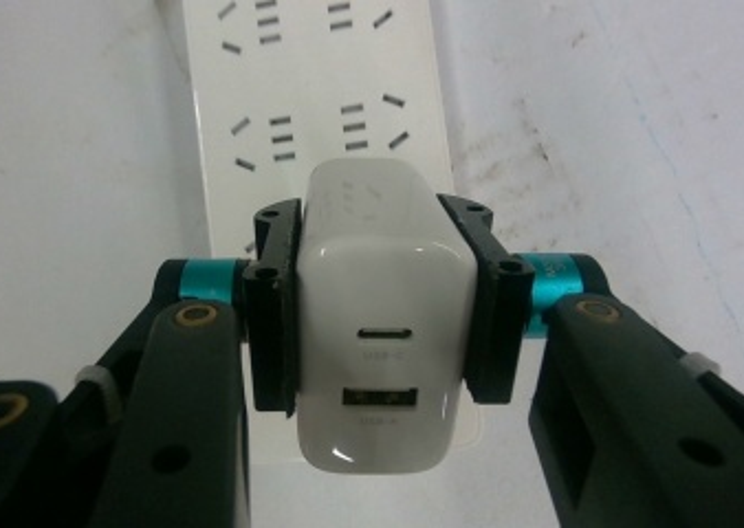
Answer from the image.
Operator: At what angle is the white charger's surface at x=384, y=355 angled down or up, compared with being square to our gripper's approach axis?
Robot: 2° down
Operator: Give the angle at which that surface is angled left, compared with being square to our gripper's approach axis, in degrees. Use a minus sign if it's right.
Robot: 2
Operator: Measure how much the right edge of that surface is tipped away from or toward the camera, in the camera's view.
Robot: 5° away
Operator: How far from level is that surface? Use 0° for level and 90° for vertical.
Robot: 21°
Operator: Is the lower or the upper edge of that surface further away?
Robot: lower
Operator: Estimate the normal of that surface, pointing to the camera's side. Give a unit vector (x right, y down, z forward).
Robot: [0.05, 0.34, -0.94]
